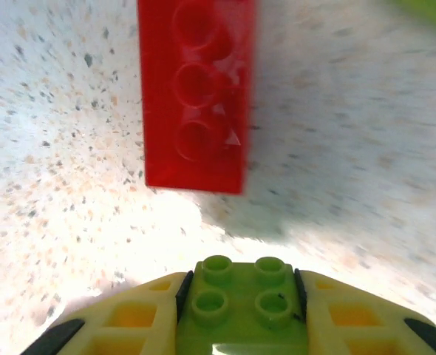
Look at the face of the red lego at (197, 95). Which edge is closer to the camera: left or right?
right

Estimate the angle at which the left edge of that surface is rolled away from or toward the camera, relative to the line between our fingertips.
away by 6 degrees

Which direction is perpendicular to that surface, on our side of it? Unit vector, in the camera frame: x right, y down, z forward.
[-0.17, 0.28, -0.94]

